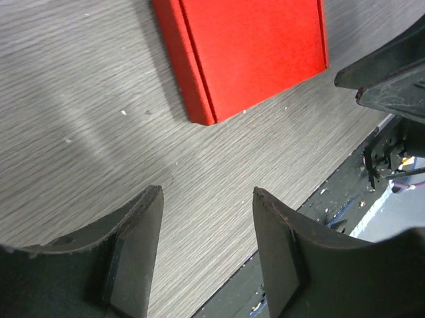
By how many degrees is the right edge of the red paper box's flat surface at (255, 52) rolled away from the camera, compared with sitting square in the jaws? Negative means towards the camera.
34

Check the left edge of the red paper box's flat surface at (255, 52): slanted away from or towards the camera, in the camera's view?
Towards

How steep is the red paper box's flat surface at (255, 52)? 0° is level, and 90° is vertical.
0°

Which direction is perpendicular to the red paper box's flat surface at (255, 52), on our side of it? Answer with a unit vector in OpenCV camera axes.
(0.56, 0.19, -0.81)

